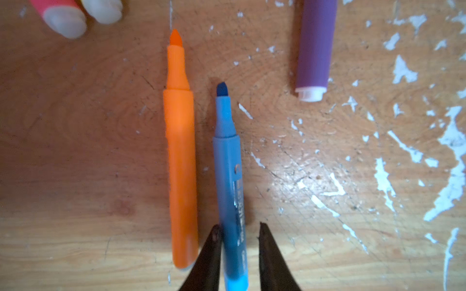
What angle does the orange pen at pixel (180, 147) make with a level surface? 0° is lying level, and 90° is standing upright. 1 degree
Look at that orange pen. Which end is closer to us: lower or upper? the upper end
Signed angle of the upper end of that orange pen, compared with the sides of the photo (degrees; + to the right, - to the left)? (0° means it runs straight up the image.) -3
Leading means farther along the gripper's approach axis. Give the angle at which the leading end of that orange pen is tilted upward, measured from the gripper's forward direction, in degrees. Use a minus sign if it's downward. 73
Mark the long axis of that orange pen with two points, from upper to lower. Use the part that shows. (175, 29) and (186, 267)
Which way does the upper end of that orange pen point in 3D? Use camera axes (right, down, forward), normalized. x=0.00, y=-0.98, z=-0.20
